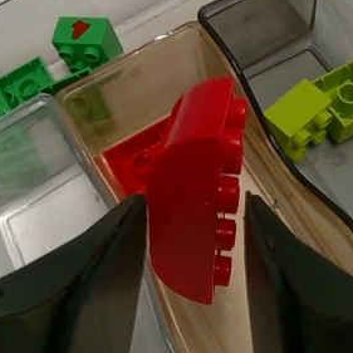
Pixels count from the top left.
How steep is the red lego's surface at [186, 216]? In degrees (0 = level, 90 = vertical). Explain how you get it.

Normal (right, down, forward): (-0.47, 0.49, -0.73)
Up: (-0.19, -0.37, -0.91)
Result: 55°

